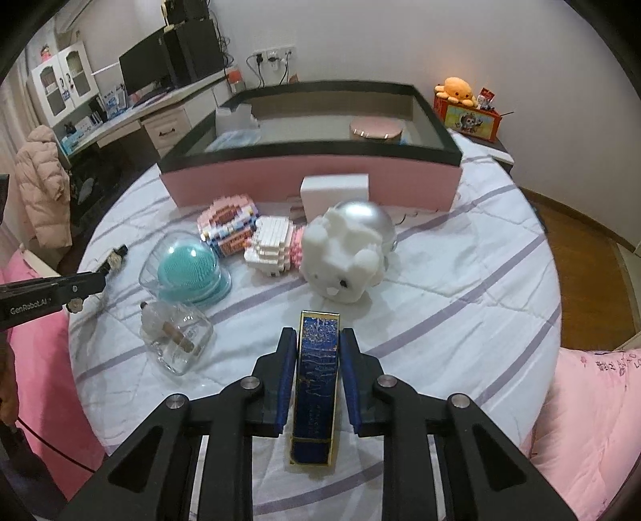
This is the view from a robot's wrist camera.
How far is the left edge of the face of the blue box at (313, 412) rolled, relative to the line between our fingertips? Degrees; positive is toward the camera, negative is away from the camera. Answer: -1
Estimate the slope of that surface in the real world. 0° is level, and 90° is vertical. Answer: 9°
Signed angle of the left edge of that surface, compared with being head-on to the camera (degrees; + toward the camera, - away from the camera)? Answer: -2
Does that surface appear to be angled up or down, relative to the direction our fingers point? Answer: up
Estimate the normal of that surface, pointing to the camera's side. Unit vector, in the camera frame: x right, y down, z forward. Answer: (0.00, -0.48, -0.88)
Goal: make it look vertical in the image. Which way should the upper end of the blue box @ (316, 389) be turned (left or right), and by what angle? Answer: turn it 3° left
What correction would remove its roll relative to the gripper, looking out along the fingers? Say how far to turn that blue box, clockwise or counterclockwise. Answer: turn it 4° counterclockwise
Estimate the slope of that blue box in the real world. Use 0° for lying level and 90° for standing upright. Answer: 7°
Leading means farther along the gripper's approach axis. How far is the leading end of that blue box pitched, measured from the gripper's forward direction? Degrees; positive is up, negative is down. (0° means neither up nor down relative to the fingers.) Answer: 49
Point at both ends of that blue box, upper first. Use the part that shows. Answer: (320, 312) and (312, 465)
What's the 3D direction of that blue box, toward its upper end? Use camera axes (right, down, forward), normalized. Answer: (0.05, -0.87, 0.49)
